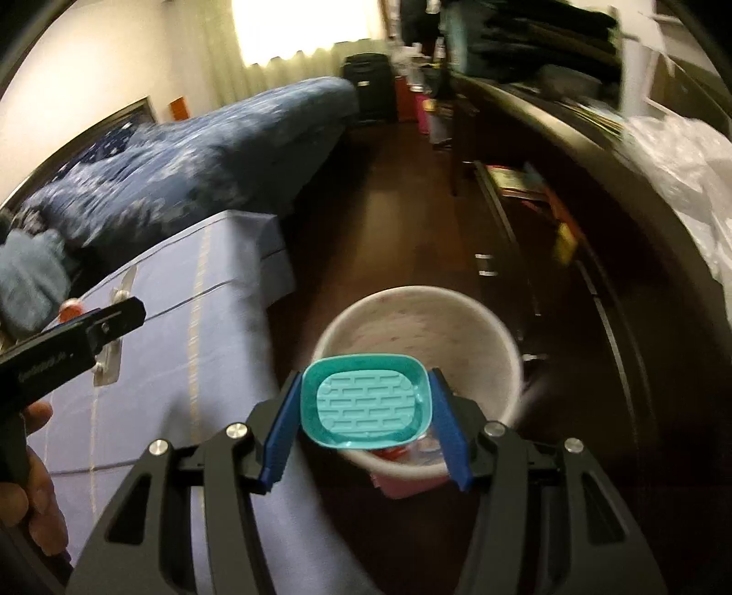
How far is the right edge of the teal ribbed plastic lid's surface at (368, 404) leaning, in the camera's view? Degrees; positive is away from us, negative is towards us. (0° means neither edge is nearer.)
3

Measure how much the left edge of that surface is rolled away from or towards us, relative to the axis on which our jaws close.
3° towards

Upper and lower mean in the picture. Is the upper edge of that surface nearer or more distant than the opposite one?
more distant

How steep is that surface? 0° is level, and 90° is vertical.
12°

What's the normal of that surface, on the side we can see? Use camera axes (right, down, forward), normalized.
x=0.05, y=-0.55, z=-0.83

